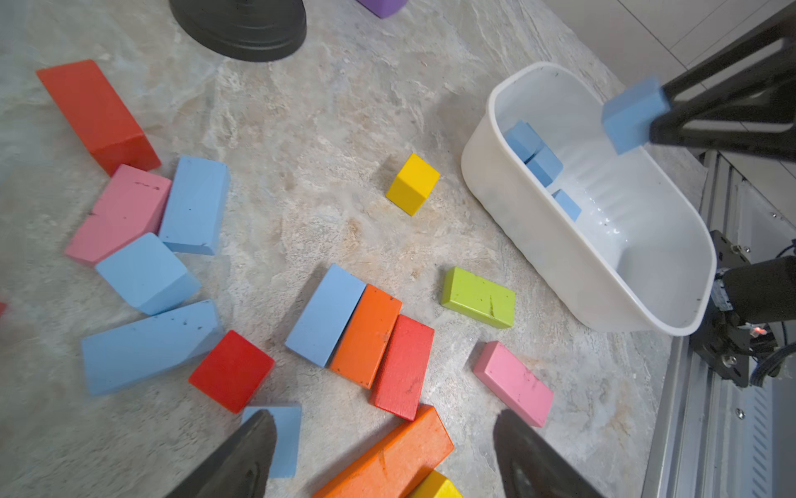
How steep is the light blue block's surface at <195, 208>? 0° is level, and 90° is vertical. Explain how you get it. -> Normal (right, down, forward): (0.34, -0.35, -0.87)
Up: (0.35, -0.36, -0.86)
Result: 1 degree
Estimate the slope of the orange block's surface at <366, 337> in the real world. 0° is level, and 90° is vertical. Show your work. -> Normal (right, down, forward): (0.35, -0.38, -0.85)
Up: (0.35, -0.36, -0.86)
Result: 1 degree
